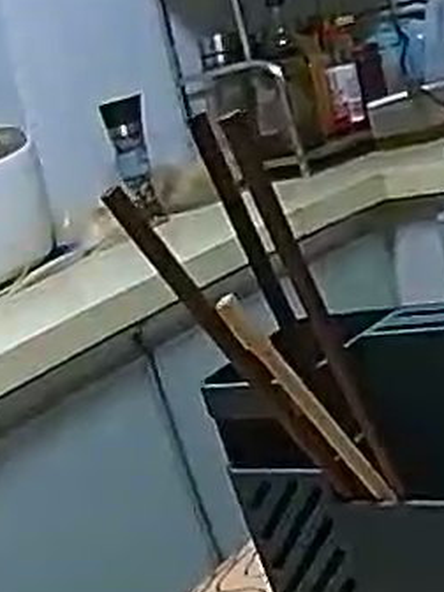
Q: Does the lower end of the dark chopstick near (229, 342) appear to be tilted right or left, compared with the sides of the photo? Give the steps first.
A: Ends: lower (354, 494); upper (109, 188)
Result: right
